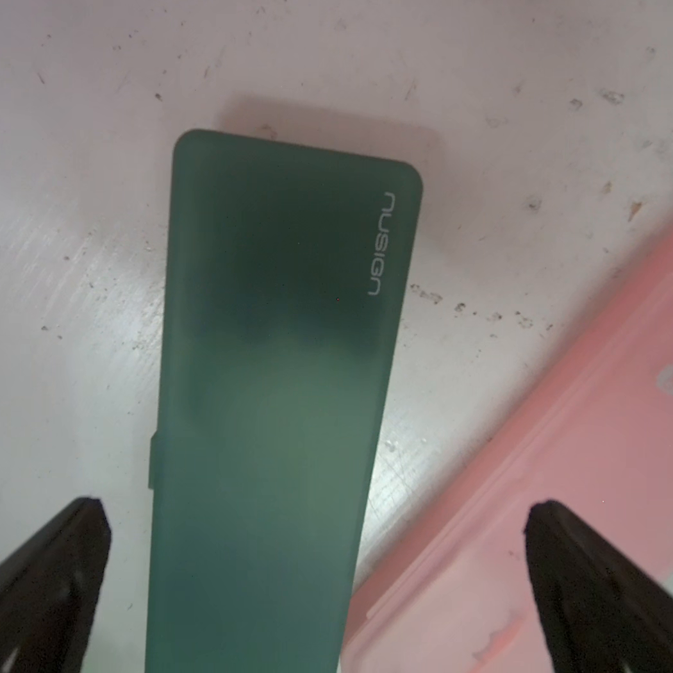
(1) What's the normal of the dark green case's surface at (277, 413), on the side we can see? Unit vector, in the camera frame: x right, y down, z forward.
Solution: (0.08, 0.36, -0.93)
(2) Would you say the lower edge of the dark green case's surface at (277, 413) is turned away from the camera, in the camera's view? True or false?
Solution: true
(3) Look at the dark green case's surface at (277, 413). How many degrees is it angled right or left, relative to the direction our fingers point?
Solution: right by 2 deg
